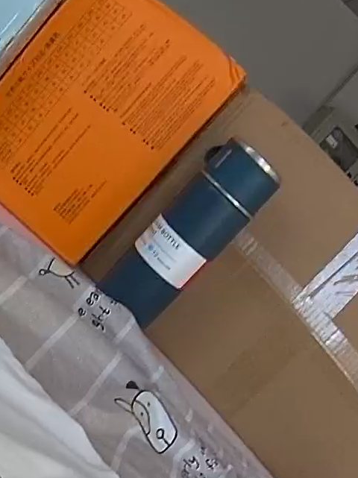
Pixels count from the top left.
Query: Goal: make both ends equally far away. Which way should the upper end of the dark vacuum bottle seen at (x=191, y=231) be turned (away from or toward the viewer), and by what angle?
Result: Turn it 2° away from the viewer.
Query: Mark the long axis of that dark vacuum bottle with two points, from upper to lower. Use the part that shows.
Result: (x=259, y=154) and (x=121, y=307)
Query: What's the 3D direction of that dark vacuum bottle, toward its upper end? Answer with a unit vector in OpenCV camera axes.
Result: [0.67, -0.74, -0.07]
